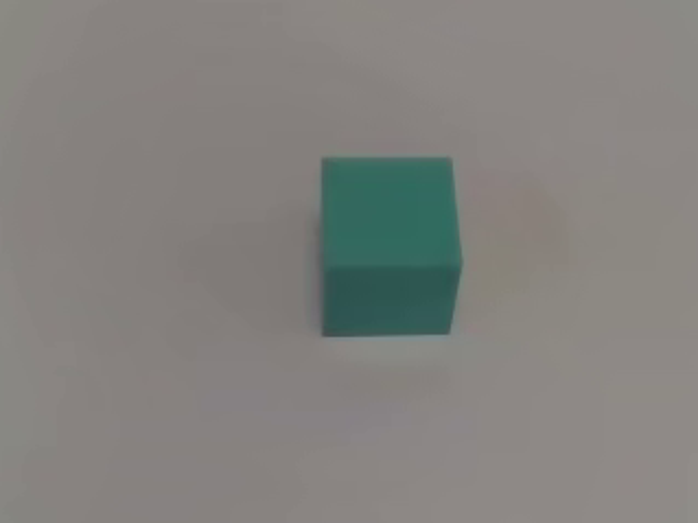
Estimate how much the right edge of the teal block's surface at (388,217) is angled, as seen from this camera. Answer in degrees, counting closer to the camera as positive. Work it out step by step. Normal (right, down, forward): x=0.03, y=-0.56, z=-0.83
Result: -4
